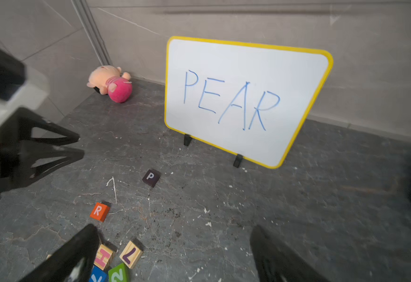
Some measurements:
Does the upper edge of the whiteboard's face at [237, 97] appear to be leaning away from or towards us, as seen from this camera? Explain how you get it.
Normal (right, down, forward): x=-0.40, y=0.42, z=-0.82
Result: Towards
